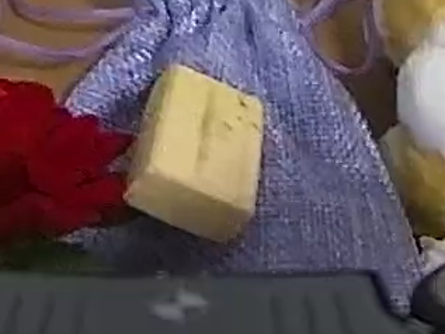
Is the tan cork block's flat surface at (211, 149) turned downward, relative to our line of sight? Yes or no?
No.
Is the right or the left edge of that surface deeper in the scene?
The right edge.
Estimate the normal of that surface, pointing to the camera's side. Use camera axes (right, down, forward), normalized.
[0.50, -0.53, -0.68]
